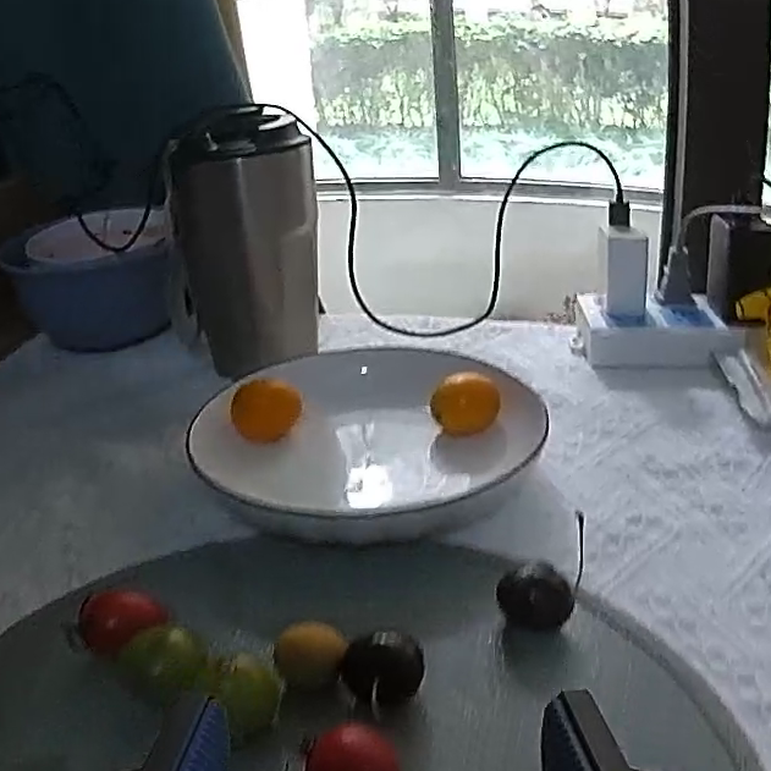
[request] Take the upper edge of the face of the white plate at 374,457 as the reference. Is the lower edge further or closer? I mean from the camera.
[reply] Closer.
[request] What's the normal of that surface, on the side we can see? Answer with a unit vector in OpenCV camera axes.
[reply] [-0.06, -0.90, -0.43]
